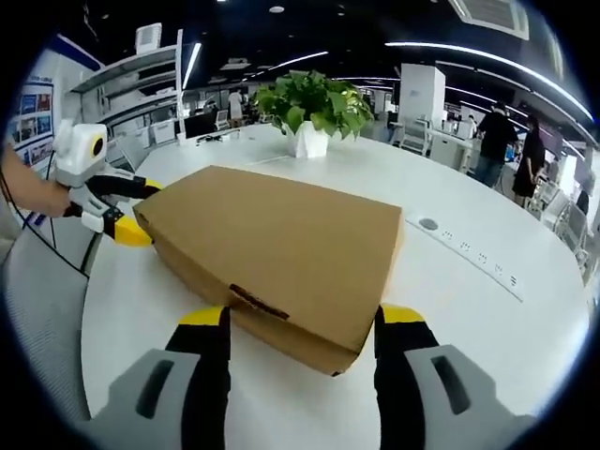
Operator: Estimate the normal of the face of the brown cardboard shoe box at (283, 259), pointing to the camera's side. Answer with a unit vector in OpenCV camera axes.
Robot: x=-0.03, y=-0.81, z=-0.59
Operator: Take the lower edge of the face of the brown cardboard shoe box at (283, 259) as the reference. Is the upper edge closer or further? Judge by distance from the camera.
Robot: further
